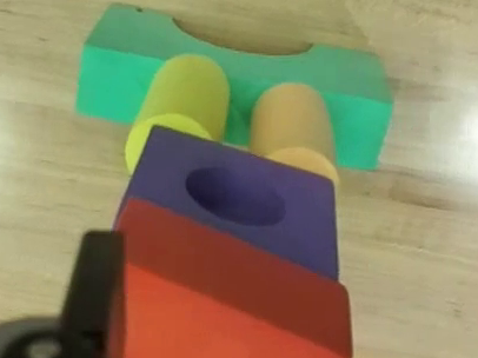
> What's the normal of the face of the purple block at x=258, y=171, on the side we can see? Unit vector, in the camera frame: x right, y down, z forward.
(0.30, -0.84, -0.45)
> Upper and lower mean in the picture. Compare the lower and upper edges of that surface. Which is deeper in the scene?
Upper
